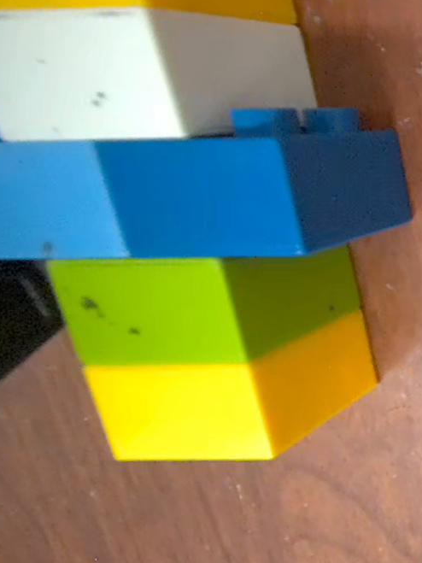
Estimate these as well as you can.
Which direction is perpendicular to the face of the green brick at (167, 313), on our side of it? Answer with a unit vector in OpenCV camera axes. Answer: [-0.64, 0.32, -0.70]
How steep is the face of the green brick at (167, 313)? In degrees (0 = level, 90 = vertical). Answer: 4°
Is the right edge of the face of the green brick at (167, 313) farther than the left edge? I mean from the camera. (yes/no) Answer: No
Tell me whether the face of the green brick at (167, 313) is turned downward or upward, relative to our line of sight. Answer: Downward
